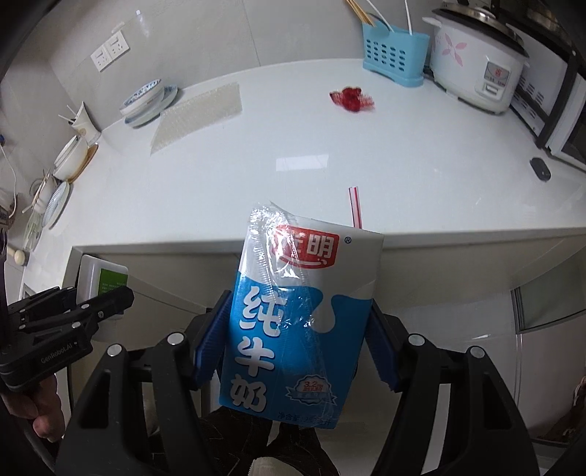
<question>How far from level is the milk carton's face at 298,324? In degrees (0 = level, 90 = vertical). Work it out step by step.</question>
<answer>Normal (right, down, forward): [-0.09, -0.18, -0.98]
Up: [-0.16, -0.44, -0.89]
Result: 16°.</answer>
